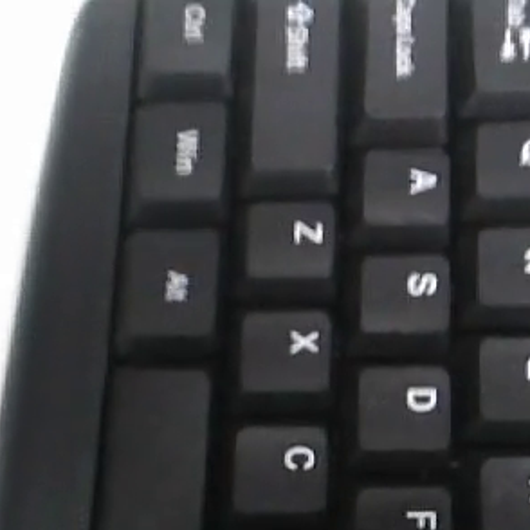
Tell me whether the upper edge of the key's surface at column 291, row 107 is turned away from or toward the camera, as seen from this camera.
Away.
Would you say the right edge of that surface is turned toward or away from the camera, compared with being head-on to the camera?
Toward.
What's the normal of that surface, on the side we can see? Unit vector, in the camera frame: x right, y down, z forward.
x=-0.16, y=-0.39, z=-0.91
